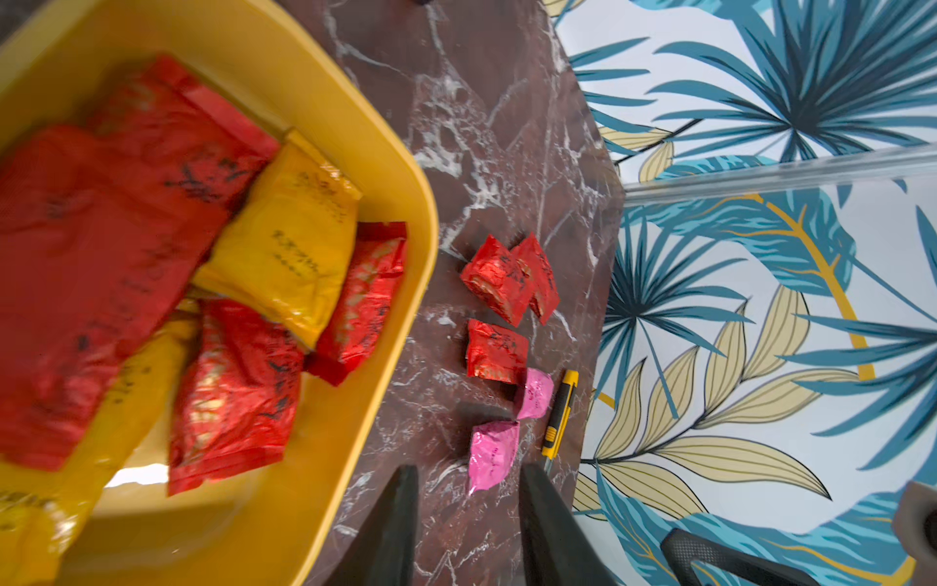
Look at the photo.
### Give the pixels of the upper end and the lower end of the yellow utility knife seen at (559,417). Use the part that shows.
(572,369) and (545,467)

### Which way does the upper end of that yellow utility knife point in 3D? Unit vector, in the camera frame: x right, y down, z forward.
x=0.40, y=-0.83, z=0.39

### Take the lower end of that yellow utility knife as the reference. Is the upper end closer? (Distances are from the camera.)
no

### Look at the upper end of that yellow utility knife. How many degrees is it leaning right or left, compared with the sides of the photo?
right by 16 degrees

